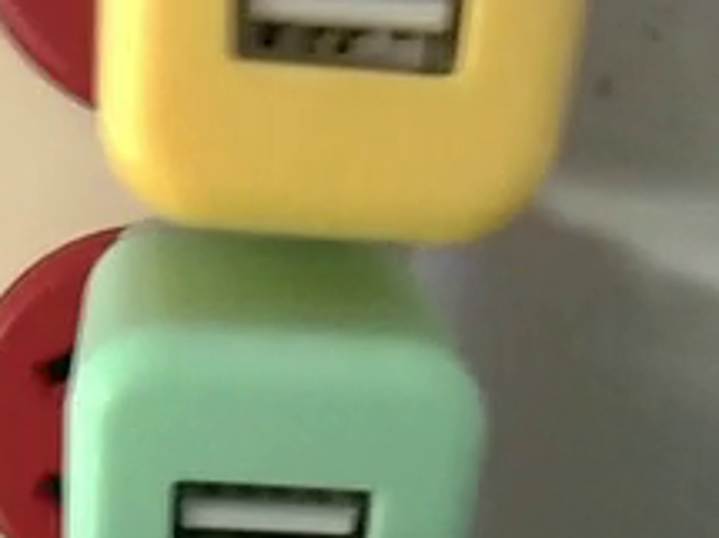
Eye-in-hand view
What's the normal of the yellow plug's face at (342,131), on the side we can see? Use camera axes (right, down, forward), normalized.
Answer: x=0.10, y=0.22, z=-0.97
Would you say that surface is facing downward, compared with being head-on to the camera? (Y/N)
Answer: Y
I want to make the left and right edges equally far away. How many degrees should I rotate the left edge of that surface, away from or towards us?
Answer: turn it 5 degrees away from us
